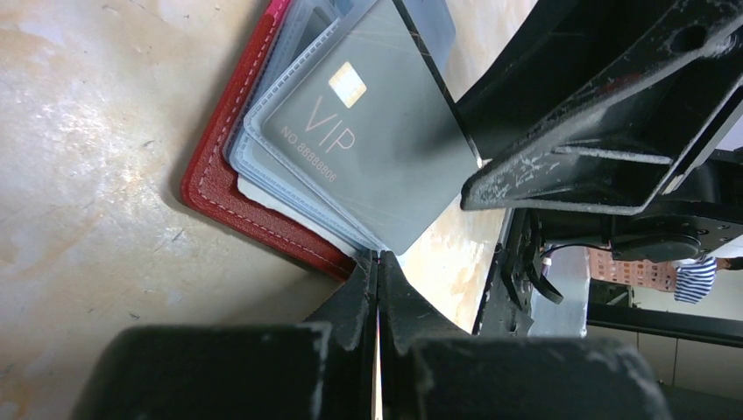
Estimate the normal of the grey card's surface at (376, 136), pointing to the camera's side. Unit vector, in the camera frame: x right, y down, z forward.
x=0.60, y=0.43, z=-0.68

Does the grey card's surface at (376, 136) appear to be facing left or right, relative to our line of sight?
right

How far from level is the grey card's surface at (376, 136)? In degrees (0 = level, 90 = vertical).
28 deg

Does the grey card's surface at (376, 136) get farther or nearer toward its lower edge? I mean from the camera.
farther

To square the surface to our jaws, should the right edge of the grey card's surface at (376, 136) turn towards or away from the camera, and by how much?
turn it towards the camera by 38 deg

